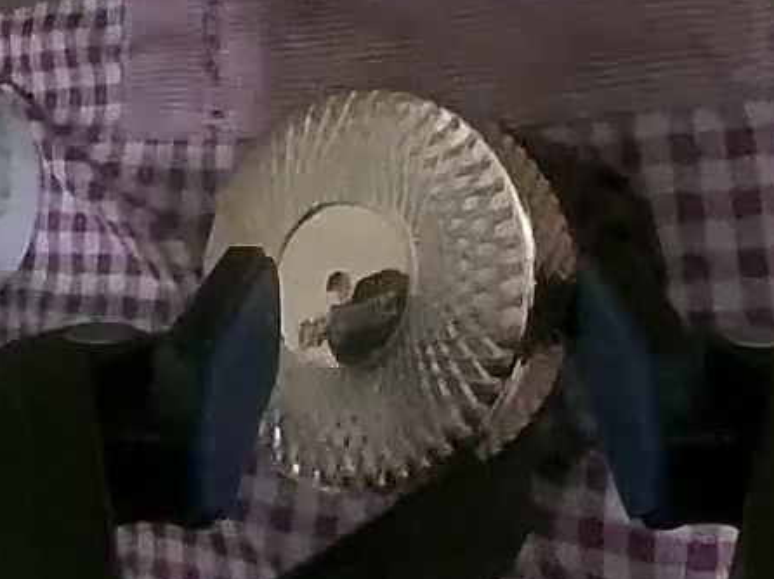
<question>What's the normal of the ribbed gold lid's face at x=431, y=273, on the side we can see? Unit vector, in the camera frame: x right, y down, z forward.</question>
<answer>[-0.56, -0.21, -0.81]</answer>
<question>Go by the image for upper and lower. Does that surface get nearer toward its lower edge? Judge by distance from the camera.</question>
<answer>Yes</answer>
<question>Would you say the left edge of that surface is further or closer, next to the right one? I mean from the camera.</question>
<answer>Further</answer>
